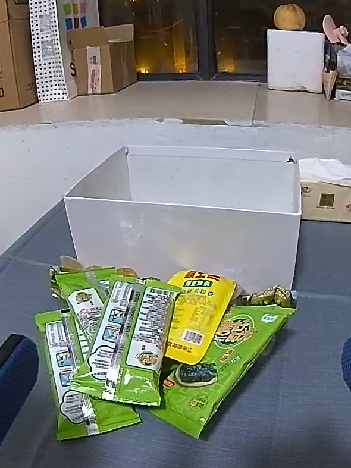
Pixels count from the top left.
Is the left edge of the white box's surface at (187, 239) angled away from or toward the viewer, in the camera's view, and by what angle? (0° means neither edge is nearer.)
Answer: 17 degrees away
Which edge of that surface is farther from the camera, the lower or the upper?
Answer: lower
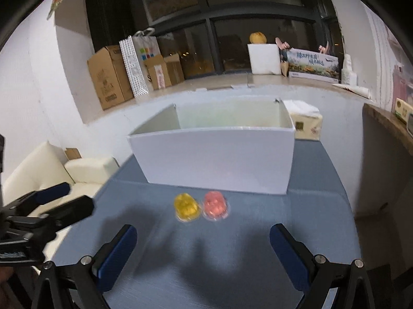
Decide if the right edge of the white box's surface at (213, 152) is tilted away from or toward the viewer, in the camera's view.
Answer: toward
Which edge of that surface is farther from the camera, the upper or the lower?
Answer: lower
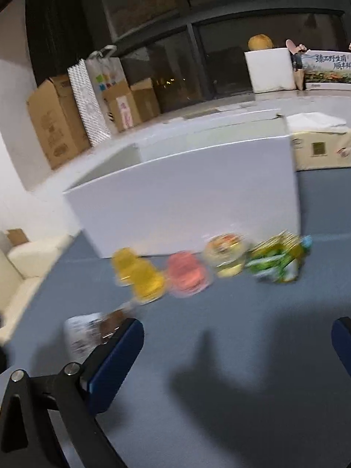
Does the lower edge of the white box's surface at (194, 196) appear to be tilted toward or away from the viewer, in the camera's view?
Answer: away
